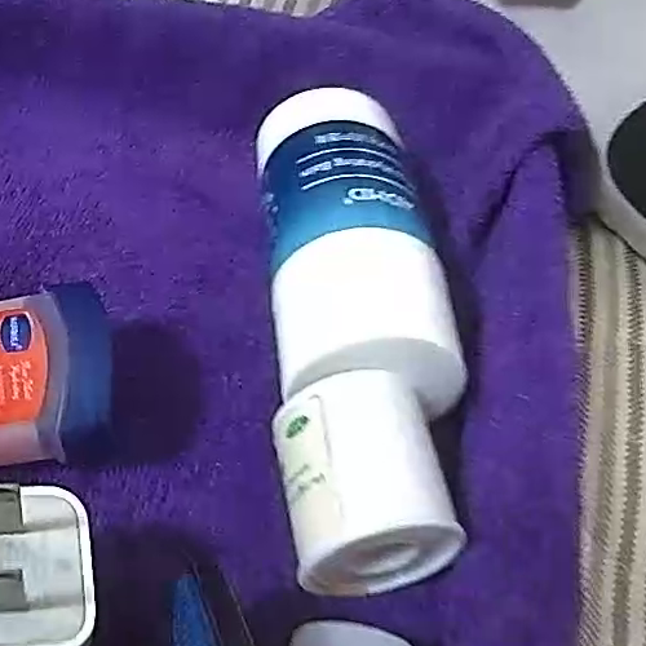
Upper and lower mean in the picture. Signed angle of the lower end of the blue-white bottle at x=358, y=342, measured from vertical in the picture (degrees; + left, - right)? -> -4
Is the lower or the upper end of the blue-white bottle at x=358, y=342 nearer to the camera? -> lower
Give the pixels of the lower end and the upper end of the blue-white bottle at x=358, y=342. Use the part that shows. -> x=364, y=599 and x=331, y=86
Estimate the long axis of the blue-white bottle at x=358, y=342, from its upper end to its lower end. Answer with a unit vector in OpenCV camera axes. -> x=0.03, y=0.85, z=-0.53
